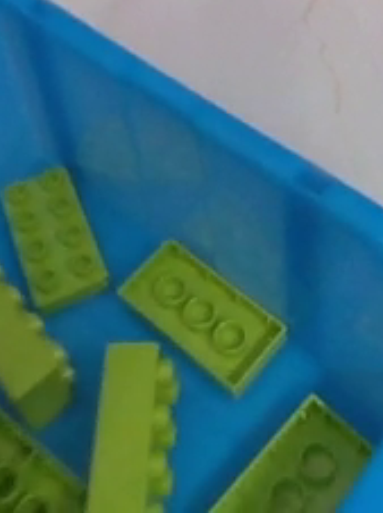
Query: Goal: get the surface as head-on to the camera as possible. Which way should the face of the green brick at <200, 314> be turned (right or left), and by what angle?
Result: Turn it right by 8 degrees
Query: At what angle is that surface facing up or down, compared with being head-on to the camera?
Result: Up by 27 degrees
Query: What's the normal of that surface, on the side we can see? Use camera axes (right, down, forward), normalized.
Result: x=-0.12, y=-0.50, z=-0.86
